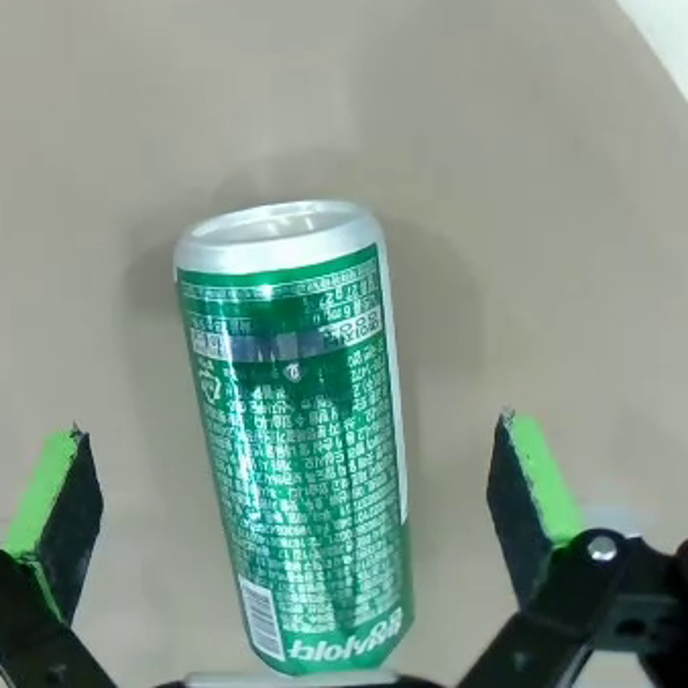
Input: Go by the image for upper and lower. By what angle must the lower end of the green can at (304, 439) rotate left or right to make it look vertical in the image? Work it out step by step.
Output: Ends: lower (334, 673); upper (273, 204)
Result: Turn it 7° left
